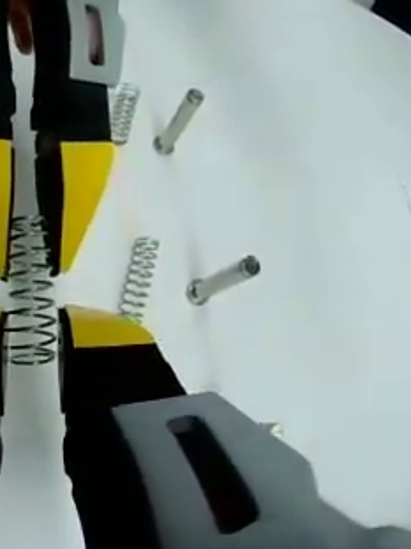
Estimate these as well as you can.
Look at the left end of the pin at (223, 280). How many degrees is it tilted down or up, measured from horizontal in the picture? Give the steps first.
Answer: Ends: left (188, 296); right (259, 261)
Result: Down by 26°
